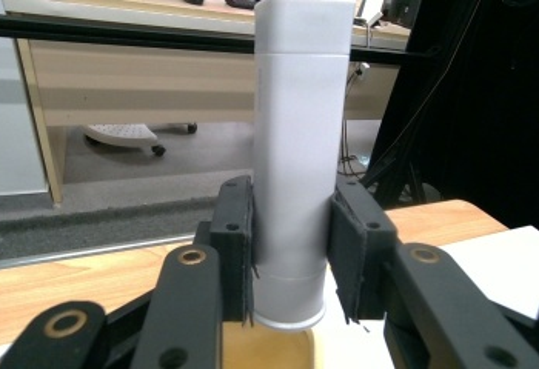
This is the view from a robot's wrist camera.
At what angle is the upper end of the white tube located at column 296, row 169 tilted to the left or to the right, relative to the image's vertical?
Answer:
right by 3°
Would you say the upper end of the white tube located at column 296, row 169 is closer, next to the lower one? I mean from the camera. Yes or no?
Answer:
yes
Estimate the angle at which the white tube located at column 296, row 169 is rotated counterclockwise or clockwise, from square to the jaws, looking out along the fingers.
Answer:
0°
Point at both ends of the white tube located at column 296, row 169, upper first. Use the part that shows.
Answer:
column 303, row 0 and column 288, row 330
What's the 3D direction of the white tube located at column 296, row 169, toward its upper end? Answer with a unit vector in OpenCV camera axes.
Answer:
[0.02, -0.95, -0.30]
